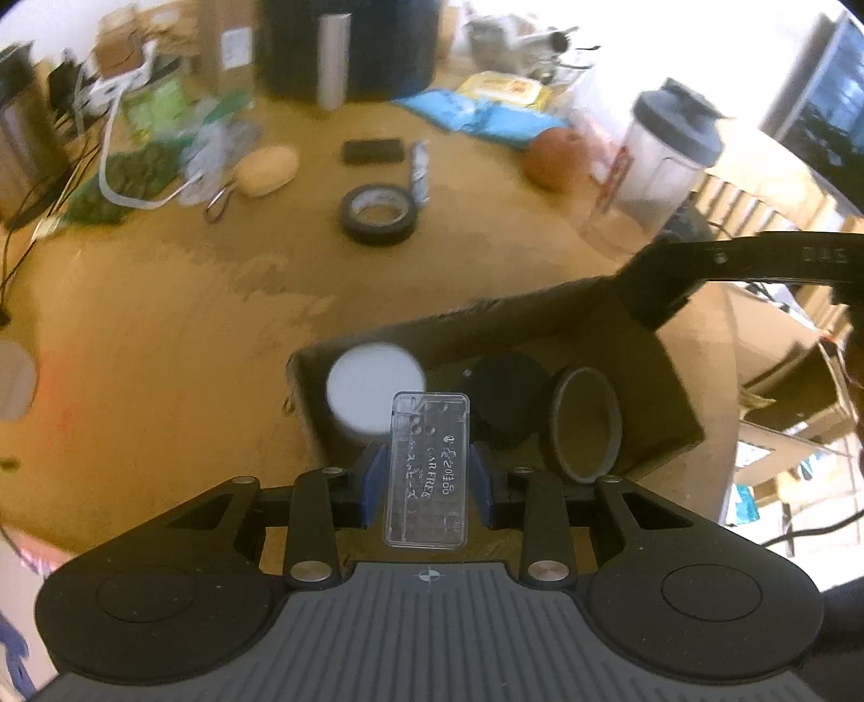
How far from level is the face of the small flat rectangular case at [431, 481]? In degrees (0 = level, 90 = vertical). 12 degrees
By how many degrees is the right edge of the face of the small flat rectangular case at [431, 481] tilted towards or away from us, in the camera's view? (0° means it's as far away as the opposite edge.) Towards us by 4 degrees
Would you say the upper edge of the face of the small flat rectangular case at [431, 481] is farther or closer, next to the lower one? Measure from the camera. Farther
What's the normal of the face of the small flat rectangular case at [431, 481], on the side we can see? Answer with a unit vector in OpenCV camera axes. x=-0.07, y=-0.51, z=-0.86
